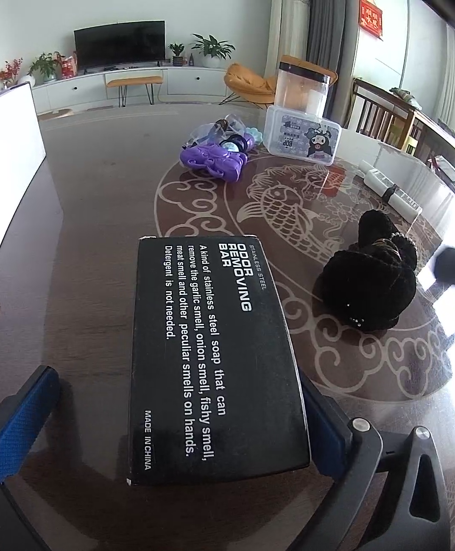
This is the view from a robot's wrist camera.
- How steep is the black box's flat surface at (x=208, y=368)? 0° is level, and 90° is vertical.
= 1 degree
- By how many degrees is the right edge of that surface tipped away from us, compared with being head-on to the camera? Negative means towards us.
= 8
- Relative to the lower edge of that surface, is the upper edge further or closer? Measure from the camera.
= further
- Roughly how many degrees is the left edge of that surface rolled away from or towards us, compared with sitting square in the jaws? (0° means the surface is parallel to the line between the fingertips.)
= away by 2 degrees
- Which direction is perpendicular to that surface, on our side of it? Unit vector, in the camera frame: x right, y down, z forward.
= x=0.17, y=-0.62, z=-0.77
